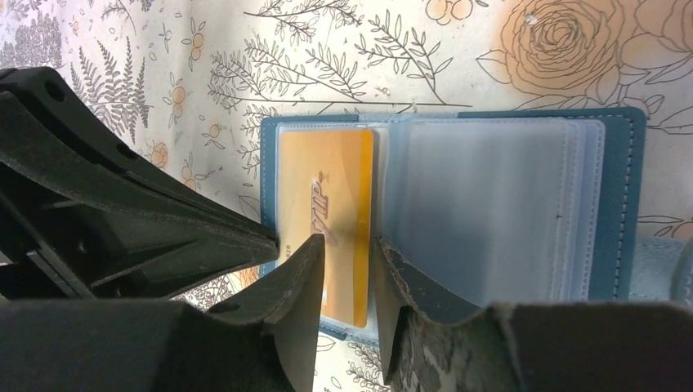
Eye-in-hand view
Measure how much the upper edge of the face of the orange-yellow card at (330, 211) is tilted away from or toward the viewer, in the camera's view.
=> Toward by 7 deg
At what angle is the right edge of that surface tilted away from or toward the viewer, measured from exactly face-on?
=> Toward by 38 deg
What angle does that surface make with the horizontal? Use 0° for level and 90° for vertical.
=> 5 deg
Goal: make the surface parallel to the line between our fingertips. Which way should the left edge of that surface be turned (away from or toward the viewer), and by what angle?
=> Turn it toward the viewer by 34 deg
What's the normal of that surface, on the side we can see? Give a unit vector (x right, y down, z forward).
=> (-0.58, 0.06, -0.82)
